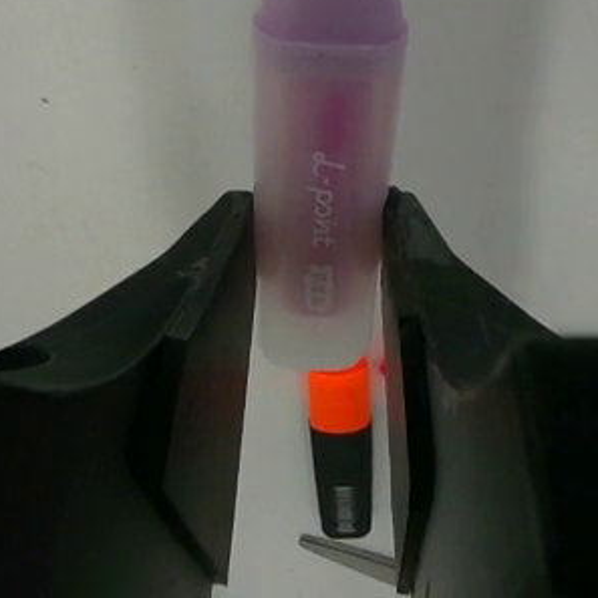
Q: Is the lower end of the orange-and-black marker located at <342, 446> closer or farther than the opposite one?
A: Farther
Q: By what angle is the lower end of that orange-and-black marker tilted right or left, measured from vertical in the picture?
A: 3 degrees right
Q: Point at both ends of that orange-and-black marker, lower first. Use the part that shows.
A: <347, 537> and <338, 360>
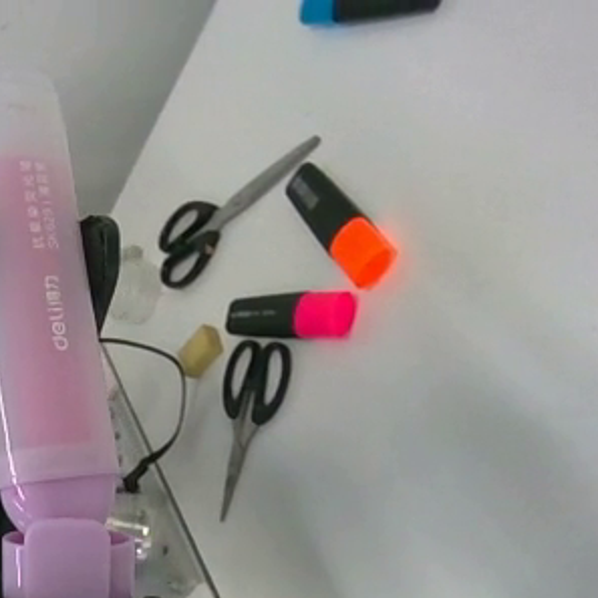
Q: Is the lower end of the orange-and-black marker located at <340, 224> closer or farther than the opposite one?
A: Closer
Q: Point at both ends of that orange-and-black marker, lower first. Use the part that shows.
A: <385, 276> and <295, 173>
